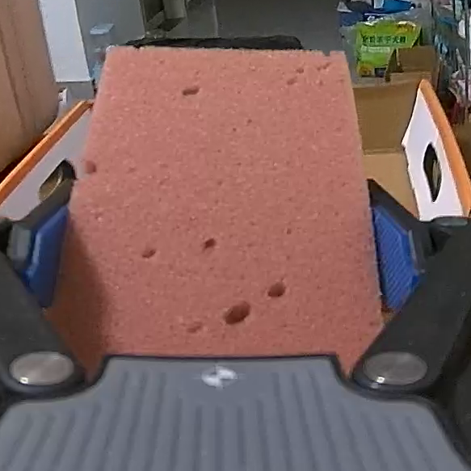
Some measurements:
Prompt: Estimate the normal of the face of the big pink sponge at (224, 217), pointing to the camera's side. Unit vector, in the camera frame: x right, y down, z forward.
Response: x=0.00, y=-0.51, z=-0.86

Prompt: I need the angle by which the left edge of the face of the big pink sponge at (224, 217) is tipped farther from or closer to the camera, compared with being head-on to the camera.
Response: 1° farther

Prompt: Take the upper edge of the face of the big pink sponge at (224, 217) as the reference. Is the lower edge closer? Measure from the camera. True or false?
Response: true

